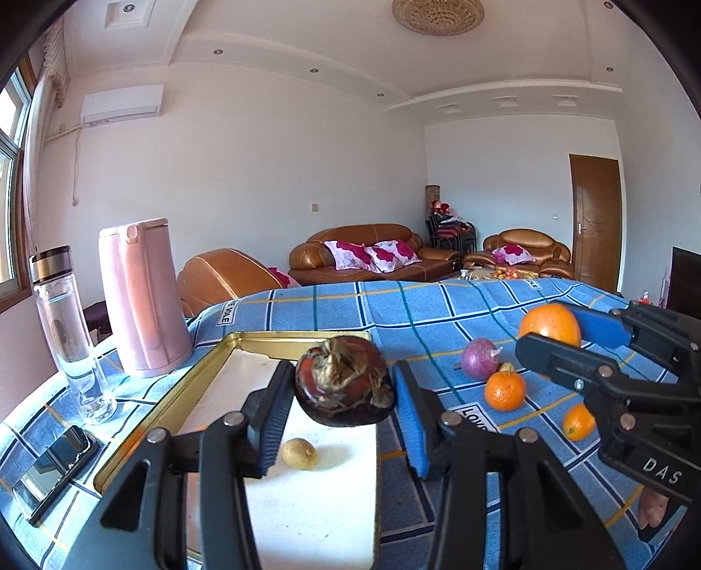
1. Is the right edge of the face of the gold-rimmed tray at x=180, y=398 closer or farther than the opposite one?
Farther
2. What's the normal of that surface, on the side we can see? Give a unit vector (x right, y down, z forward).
(1.00, -0.02, -0.05)
